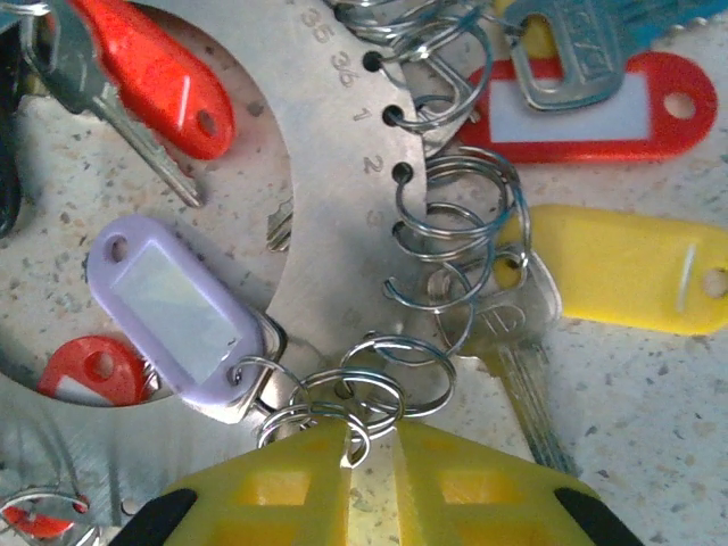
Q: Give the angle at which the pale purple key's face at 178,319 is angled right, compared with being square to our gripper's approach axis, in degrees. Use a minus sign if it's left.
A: -7
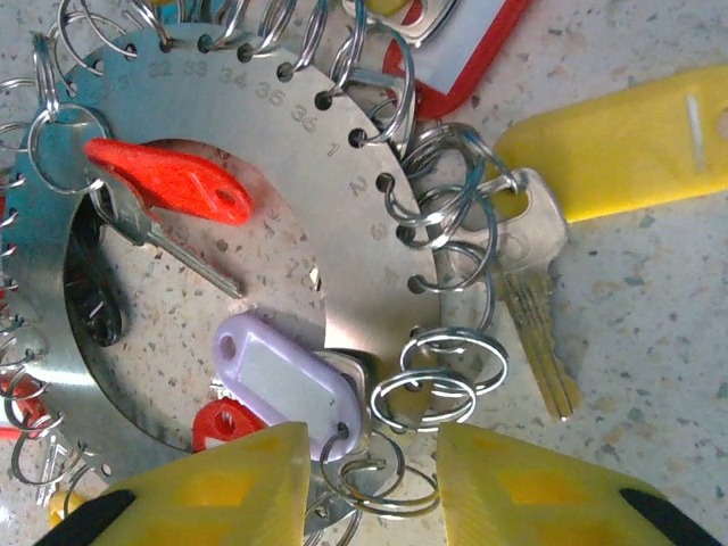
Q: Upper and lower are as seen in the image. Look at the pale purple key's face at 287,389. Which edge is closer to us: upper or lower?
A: upper
